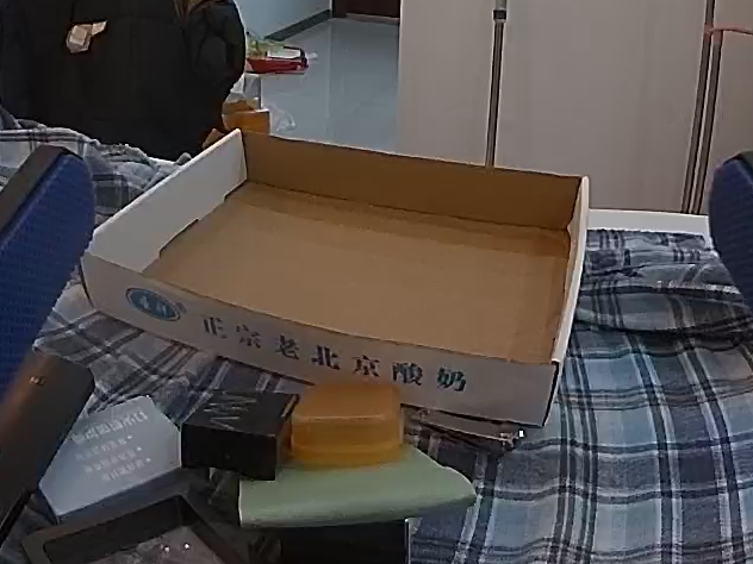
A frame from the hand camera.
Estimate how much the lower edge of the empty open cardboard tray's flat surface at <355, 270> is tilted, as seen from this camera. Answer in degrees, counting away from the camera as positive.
-56

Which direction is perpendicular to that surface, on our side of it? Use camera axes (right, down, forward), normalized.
(0.02, -0.82, -0.57)

